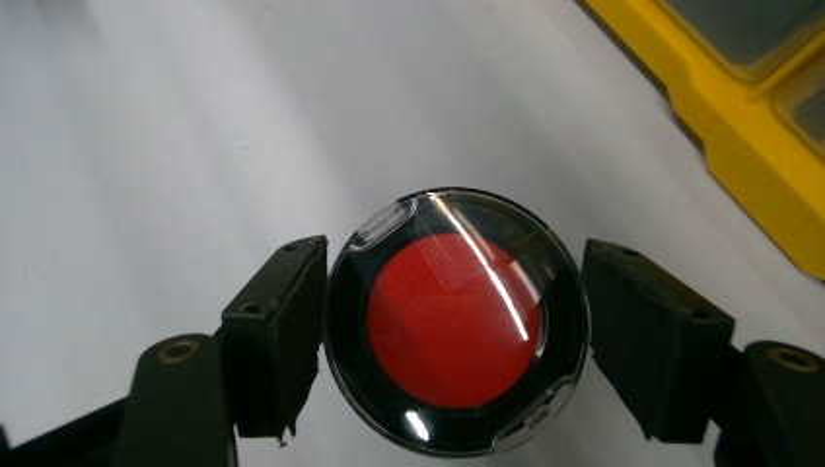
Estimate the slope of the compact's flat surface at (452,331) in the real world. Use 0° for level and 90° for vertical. 6 degrees
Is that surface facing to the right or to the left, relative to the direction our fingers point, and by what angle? 1 degree left
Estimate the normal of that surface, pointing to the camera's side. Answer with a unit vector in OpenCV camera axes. (-0.01, -0.19, -0.98)
